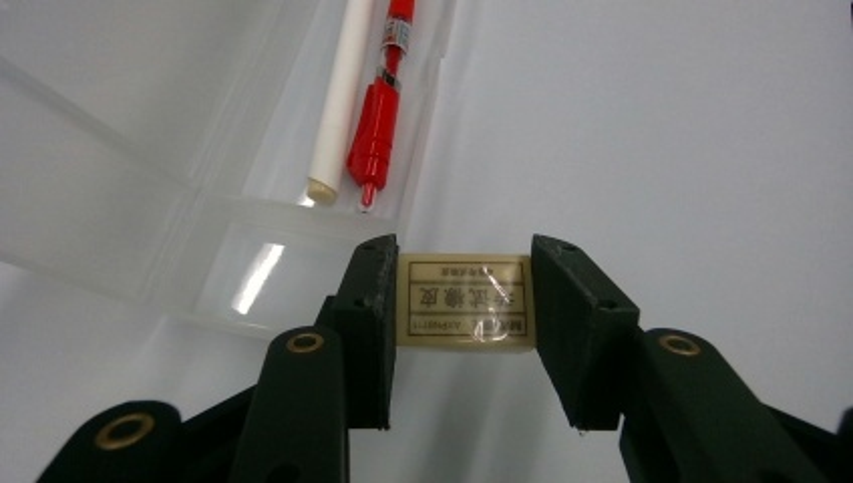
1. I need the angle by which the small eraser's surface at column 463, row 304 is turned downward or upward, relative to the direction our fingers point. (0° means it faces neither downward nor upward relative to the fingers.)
Upward by 31°
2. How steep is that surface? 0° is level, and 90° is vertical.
10°
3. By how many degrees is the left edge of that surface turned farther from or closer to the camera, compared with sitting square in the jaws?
Closer to the camera by 1°
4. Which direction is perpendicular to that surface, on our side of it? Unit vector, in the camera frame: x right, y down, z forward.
x=0.03, y=-0.23, z=-0.97
